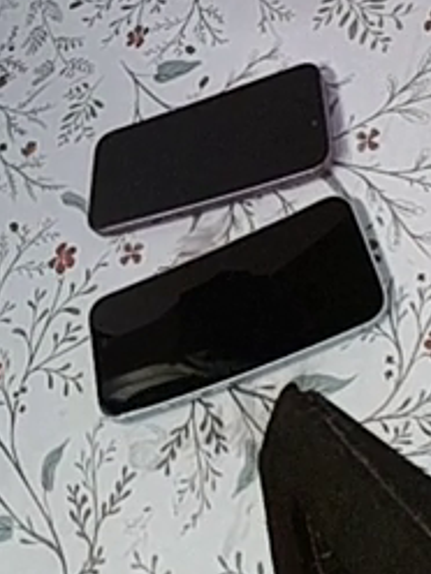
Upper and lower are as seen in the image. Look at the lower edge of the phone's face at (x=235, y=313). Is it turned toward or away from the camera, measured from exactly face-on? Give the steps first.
Normal (right, down, forward): [-0.37, -0.40, -0.84]
Result: Toward the camera

